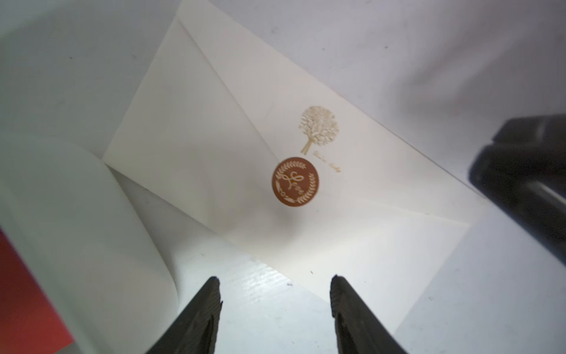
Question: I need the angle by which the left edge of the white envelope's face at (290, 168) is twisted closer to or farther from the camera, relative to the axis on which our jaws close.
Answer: 1 degree farther

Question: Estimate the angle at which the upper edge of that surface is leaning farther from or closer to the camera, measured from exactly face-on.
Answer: 6 degrees closer

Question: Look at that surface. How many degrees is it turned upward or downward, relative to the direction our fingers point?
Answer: 19 degrees up

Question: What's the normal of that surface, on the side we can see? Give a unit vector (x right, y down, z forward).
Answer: (0.00, 0.15, -0.99)

